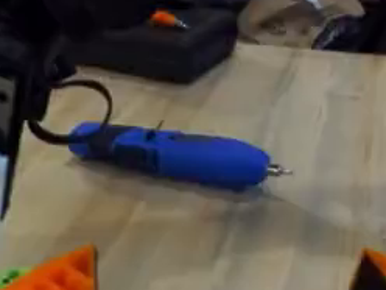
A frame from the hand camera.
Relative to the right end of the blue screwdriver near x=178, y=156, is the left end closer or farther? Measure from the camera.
farther
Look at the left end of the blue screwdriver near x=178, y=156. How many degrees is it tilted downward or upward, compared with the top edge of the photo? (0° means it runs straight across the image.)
9 degrees up
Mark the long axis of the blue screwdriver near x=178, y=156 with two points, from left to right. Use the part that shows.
x=71, y=138 and x=291, y=174
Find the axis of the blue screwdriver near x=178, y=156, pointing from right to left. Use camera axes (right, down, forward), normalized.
(-0.96, -0.16, 0.25)
